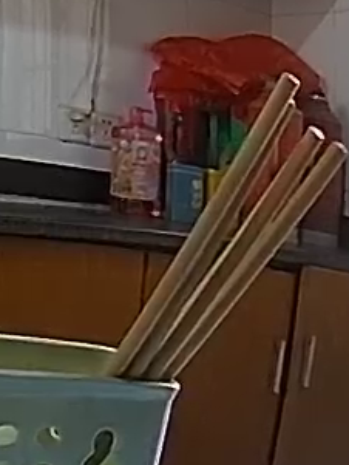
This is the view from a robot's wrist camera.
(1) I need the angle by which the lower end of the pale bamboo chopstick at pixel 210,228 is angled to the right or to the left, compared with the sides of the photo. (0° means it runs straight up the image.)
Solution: 30 degrees to the left
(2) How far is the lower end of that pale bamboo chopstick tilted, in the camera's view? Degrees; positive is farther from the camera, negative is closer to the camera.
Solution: 4
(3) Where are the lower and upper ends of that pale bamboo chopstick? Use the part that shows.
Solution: 118,380 and 292,75
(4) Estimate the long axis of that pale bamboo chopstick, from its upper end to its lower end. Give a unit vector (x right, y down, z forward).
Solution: [-0.53, 0.85, 0.09]
